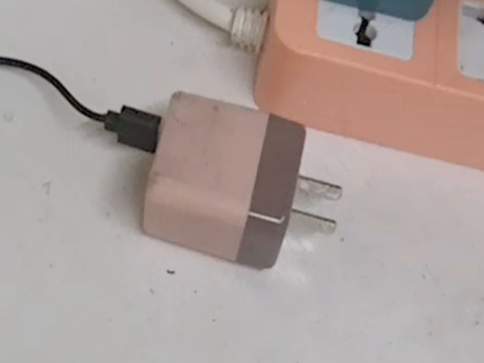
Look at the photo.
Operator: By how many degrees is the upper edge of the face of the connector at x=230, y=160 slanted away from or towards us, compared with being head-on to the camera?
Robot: 36° away
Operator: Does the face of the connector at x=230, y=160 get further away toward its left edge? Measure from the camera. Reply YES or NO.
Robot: NO
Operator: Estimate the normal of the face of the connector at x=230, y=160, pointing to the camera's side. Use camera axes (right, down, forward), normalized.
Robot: x=0.14, y=-0.57, z=-0.81
